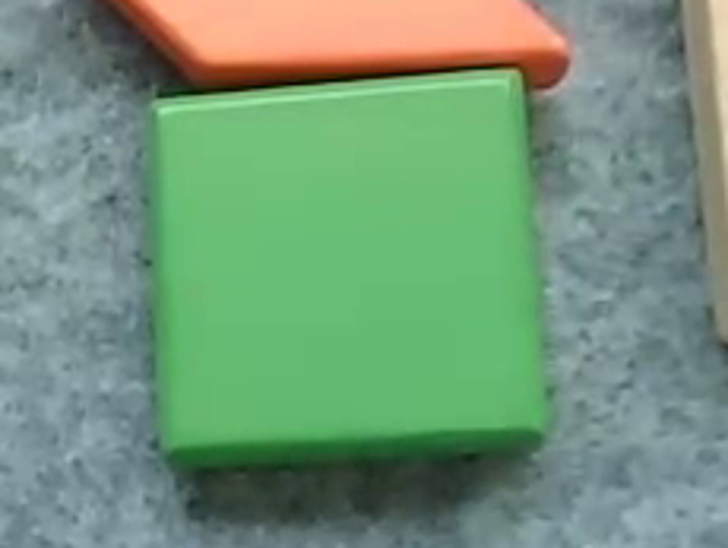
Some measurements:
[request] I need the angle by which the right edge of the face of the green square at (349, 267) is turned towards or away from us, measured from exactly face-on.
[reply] towards us by 2°
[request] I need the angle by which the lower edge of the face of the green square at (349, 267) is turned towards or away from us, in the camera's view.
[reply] towards us by 15°
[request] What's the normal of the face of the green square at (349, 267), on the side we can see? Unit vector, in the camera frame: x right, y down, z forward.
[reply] [-0.02, -0.25, -0.97]
